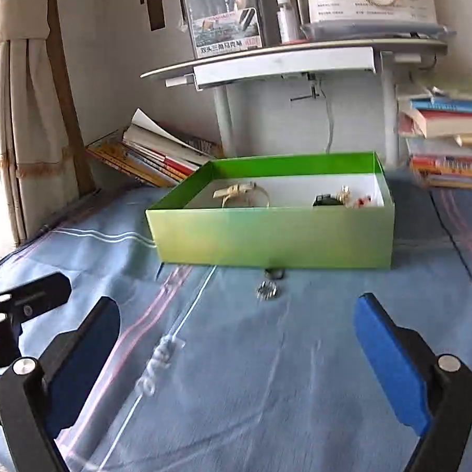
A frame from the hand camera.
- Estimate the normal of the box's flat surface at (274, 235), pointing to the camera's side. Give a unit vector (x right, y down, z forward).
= (-0.30, 0.50, -0.81)
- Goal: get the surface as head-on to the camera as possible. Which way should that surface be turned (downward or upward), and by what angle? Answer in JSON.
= {"turn": "up", "degrees": 31}
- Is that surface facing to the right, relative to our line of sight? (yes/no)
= no
